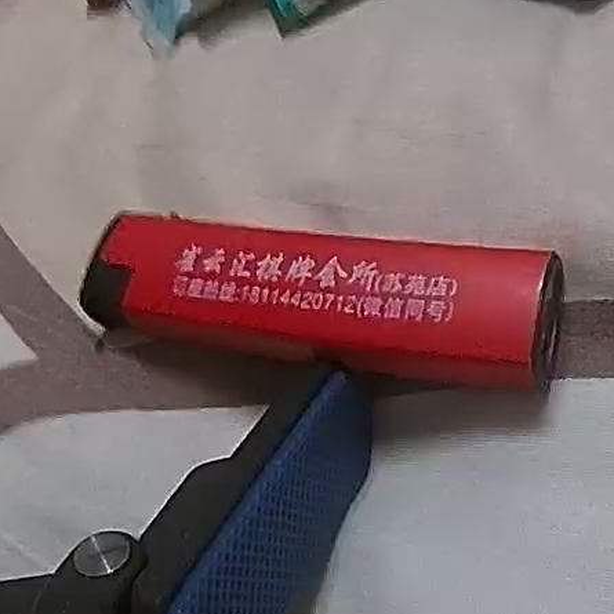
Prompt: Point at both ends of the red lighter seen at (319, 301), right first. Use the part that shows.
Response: (560, 328) and (83, 261)

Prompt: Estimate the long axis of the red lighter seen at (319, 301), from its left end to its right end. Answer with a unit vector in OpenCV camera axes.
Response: x=0.85, y=0.10, z=-0.52

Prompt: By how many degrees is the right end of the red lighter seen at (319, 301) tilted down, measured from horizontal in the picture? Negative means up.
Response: 8

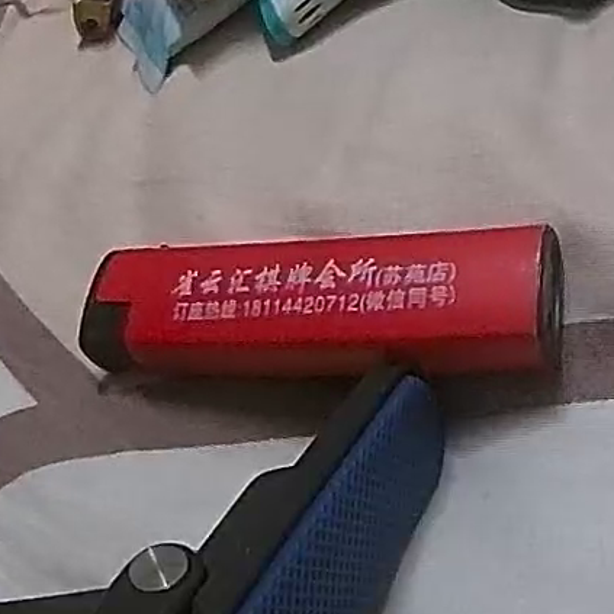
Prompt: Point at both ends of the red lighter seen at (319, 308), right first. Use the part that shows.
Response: (563, 295) and (78, 311)

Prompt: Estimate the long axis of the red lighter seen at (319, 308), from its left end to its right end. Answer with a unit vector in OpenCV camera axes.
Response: x=0.85, y=-0.05, z=-0.53

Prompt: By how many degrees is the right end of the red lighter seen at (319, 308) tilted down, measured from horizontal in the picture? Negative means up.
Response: -2

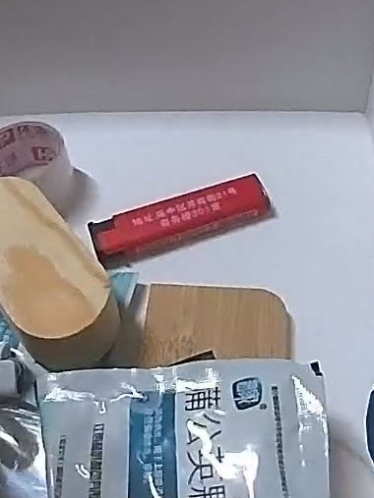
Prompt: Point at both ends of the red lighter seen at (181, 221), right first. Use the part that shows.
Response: (269, 194) and (93, 249)

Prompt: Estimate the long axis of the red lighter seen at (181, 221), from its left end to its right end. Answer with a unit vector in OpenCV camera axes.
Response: x=0.94, y=-0.30, z=0.13

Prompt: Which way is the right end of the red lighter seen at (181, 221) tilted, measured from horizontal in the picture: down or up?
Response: up

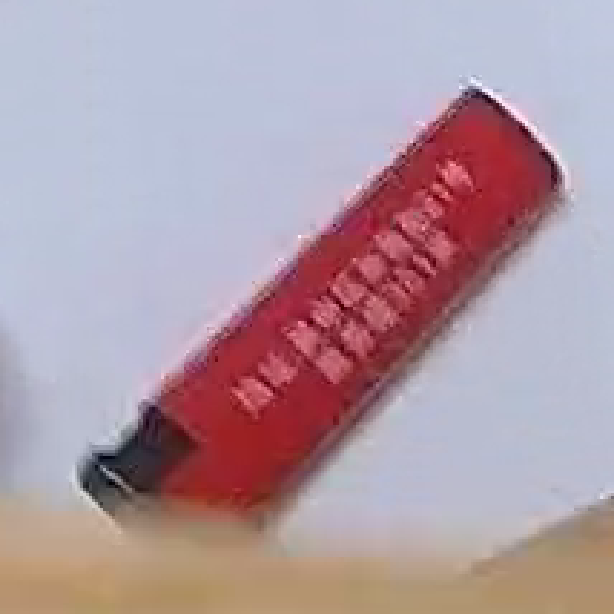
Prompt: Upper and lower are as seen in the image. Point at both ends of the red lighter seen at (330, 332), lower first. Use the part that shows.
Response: (127, 534) and (530, 128)

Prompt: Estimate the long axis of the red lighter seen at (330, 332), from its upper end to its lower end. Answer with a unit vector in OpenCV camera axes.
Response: x=-0.64, y=0.63, z=-0.43

